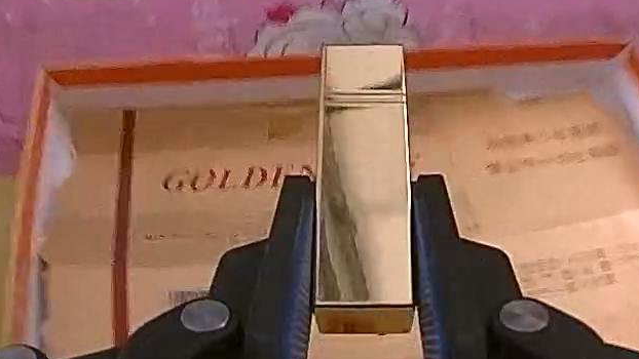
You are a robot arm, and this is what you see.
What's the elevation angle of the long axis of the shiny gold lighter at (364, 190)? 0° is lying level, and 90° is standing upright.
13 degrees.

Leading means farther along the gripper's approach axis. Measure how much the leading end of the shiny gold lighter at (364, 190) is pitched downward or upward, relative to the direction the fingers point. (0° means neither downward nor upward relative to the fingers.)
Upward by 41 degrees.

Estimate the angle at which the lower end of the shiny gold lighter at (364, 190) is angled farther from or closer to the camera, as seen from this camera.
Closer to the camera by 20 degrees.

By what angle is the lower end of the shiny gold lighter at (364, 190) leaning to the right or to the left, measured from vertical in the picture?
To the right by 2 degrees.

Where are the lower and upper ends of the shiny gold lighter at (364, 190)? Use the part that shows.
(370, 335) and (359, 45)

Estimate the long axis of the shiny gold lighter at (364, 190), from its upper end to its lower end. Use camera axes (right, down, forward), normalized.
(0.00, 0.94, -0.34)

